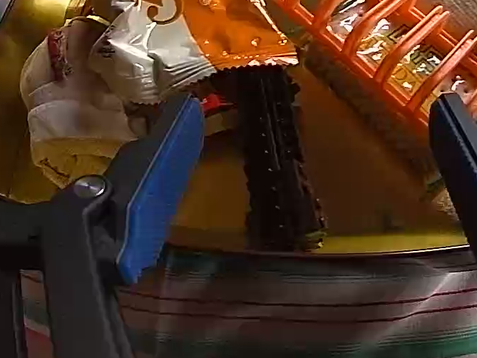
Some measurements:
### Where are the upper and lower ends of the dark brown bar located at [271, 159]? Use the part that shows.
[257, 63] and [289, 255]

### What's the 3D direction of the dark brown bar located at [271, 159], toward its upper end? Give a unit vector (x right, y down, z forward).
[-0.10, -0.92, 0.37]

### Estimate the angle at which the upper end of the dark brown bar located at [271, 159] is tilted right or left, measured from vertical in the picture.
Left by 9 degrees.

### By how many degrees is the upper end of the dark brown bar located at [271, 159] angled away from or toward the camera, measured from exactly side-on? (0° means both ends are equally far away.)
Away by 25 degrees.

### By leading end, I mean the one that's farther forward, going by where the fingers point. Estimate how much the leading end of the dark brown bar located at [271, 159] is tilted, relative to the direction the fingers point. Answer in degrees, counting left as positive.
12

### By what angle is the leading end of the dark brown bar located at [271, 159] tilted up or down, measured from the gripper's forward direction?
Up by 28 degrees.

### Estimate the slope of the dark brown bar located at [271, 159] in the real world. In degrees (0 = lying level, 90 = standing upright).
5 degrees.

